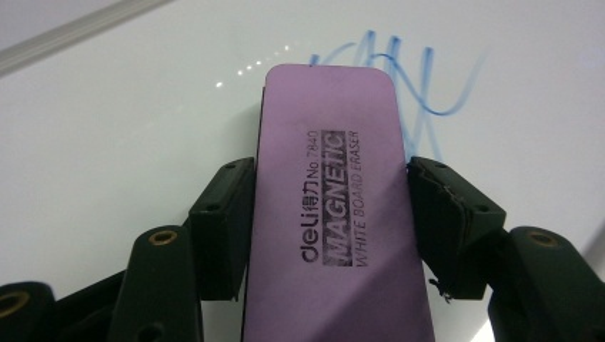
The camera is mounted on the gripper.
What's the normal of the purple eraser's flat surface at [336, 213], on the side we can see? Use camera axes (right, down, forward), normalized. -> [0.04, -0.43, -0.90]
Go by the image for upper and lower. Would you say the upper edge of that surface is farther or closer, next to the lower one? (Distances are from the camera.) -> Farther
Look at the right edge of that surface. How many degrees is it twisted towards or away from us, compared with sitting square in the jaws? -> 2 degrees away from us
